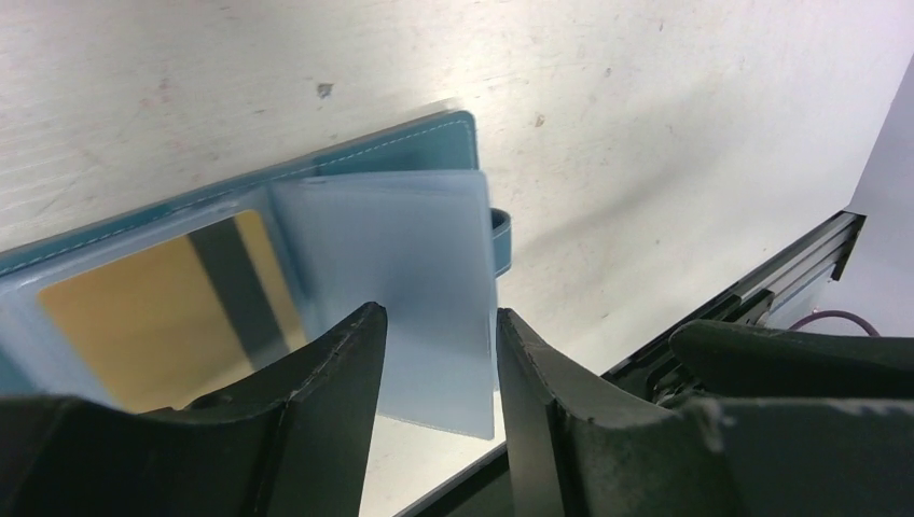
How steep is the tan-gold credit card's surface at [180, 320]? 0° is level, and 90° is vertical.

1°

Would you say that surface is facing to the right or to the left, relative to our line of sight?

right

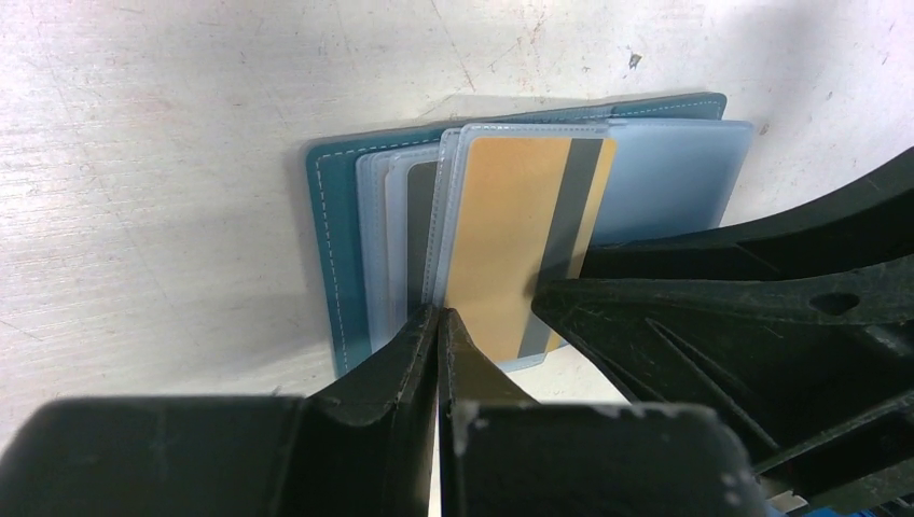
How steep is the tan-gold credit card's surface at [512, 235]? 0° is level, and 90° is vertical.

5°

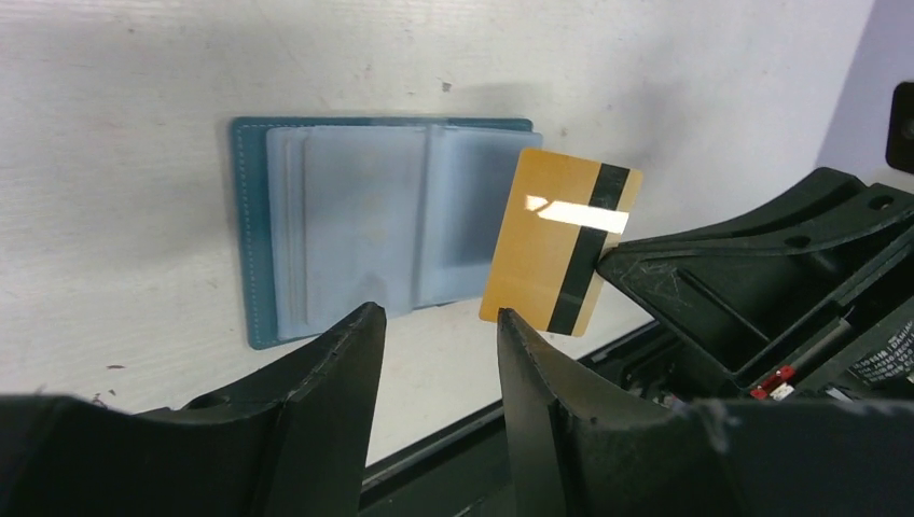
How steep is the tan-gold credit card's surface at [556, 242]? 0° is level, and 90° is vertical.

40°

